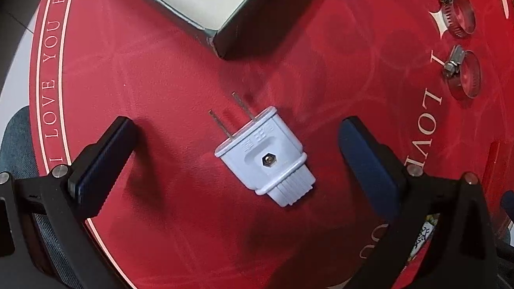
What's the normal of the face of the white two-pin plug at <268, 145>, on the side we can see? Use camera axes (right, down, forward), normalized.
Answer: (0.09, 0.17, -0.98)
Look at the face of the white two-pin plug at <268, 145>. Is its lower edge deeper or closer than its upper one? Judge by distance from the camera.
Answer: Deeper.
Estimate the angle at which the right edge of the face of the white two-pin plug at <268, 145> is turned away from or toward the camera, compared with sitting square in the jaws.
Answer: 0°.
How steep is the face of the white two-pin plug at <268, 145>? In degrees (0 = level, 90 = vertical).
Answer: 2°.
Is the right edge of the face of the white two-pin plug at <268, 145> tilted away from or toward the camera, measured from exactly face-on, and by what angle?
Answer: Away by 8°.
